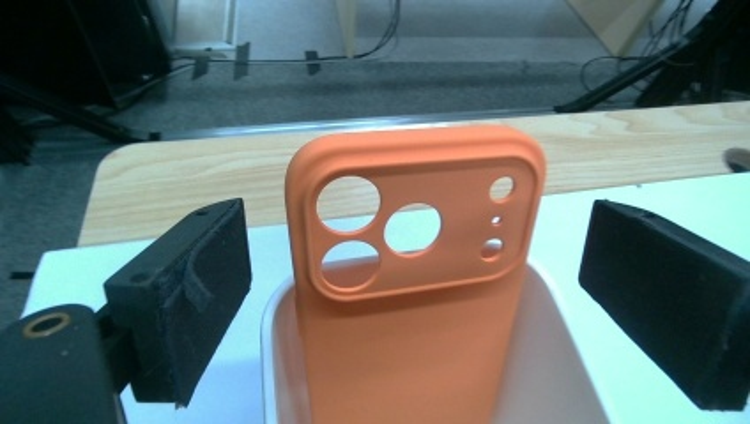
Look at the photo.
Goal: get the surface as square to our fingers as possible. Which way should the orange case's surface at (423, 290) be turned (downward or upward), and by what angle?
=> Turn it 11 degrees up
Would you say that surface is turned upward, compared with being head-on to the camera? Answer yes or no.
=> No
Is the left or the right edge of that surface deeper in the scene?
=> Right
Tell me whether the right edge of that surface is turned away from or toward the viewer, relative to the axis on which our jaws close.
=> Away
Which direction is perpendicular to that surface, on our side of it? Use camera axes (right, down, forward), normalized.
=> (0.20, 0.48, -0.85)
